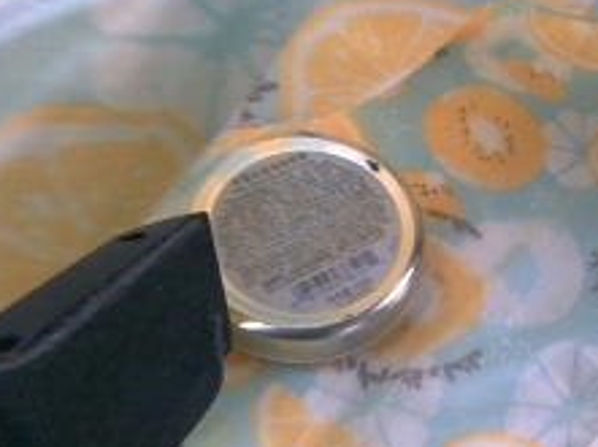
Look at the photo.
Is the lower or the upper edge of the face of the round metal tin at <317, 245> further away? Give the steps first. Normal (right, down, forward): [-0.04, -0.52, -0.85]
Result: upper
